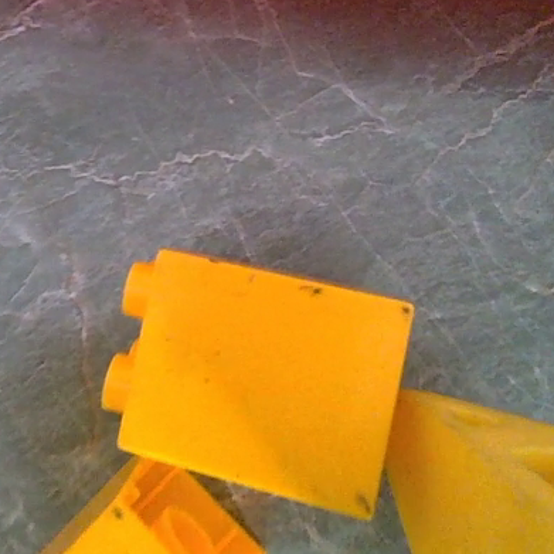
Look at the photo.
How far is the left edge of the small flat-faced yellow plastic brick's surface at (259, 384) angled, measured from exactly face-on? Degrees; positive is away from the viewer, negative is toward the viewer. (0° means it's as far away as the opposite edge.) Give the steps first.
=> Normal (right, down, forward): [0.04, 0.03, -1.00]
Result: 0
